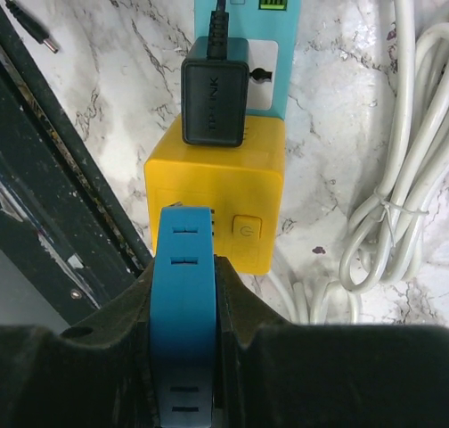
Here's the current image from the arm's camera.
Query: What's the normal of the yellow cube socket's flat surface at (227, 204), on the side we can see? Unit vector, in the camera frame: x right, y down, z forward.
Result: [-0.16, 0.54, -0.82]
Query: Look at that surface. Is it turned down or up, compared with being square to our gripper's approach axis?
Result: Up
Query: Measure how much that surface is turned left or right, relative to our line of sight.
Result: Left by 10°
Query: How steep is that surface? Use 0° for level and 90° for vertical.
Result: 2°
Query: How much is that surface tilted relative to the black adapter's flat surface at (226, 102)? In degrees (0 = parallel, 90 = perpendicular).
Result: 3°
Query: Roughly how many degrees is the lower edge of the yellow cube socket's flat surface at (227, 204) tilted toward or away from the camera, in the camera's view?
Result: Away by 32°
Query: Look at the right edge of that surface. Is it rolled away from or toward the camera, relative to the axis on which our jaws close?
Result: Toward
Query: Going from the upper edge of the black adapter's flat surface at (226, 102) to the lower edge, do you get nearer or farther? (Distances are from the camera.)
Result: Farther
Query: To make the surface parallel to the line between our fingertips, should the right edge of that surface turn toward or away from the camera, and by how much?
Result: Turn it away from the camera by 10°
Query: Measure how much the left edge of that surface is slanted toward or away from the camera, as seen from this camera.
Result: Away by 8°
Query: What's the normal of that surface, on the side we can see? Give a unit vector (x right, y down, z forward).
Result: [-0.13, 0.58, -0.81]
